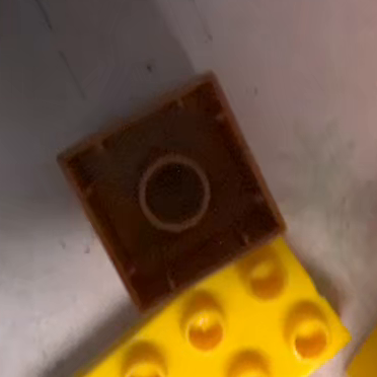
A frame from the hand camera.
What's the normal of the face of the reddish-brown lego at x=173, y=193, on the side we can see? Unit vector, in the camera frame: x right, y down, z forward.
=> x=0.04, y=0.15, z=-0.99
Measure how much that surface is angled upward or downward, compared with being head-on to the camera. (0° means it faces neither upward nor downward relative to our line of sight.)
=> down by 9 degrees
